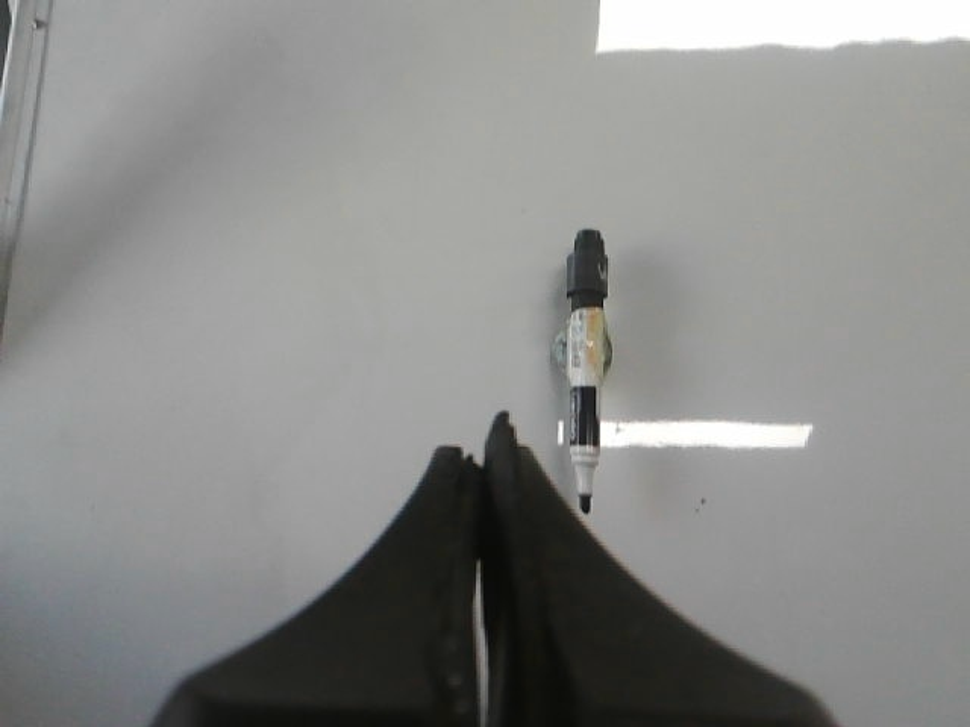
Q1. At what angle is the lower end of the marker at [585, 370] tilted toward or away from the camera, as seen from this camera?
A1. Toward by 8°

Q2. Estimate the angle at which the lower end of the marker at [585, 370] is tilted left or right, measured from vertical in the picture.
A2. Left by 1°

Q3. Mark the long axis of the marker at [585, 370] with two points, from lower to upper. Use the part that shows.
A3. [583, 512] and [588, 230]

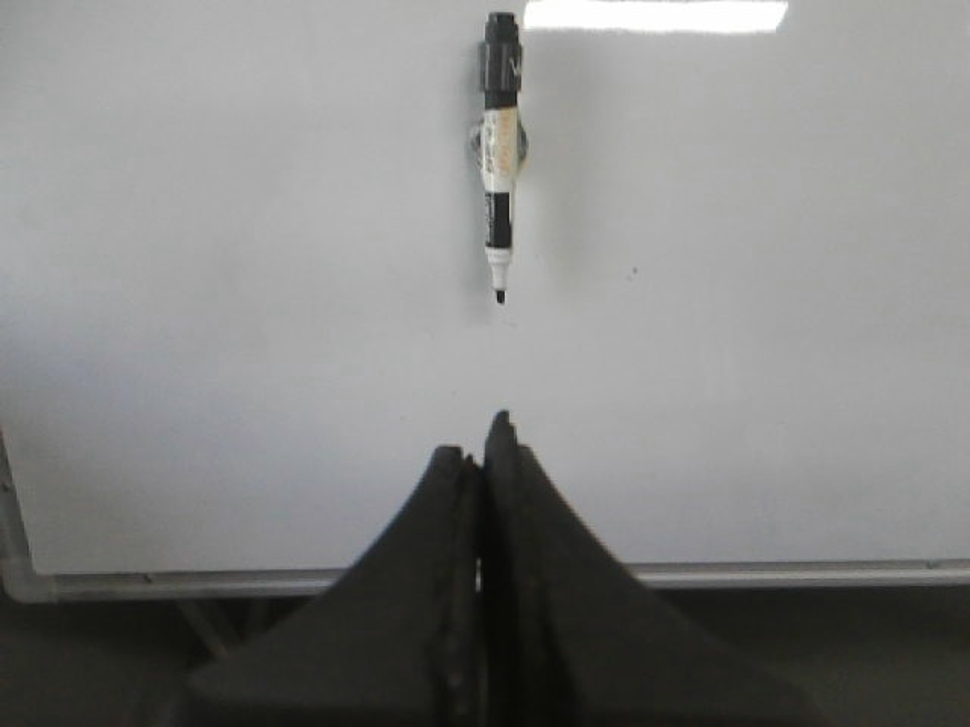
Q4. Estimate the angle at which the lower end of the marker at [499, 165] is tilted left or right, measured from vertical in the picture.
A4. Left by 1°

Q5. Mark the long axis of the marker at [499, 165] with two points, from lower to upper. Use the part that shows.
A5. [498, 303] and [501, 12]

